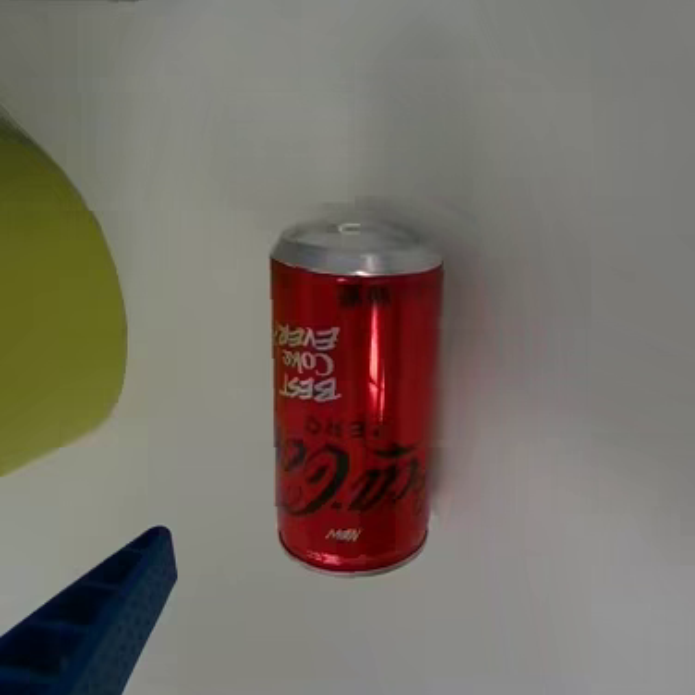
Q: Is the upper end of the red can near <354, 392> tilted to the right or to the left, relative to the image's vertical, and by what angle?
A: Right by 2 degrees.
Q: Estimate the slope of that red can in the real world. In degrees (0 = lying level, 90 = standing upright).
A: 1 degree.
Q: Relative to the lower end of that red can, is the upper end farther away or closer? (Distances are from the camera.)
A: Closer.
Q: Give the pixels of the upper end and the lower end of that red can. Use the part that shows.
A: <359, 218> and <348, 573>
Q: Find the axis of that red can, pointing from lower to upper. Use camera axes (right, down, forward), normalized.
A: (0.02, -0.94, -0.35)
